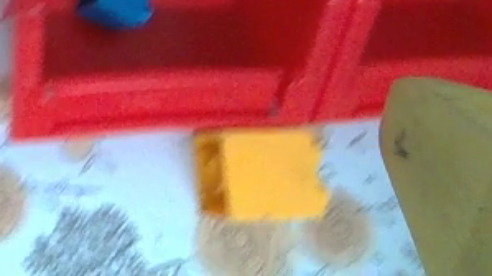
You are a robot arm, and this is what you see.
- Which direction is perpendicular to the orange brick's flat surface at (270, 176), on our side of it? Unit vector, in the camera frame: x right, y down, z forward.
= x=0.40, y=-0.05, z=-0.91
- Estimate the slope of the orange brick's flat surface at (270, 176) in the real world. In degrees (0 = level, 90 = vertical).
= 1°
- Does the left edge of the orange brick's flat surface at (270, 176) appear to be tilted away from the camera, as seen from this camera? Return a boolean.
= false
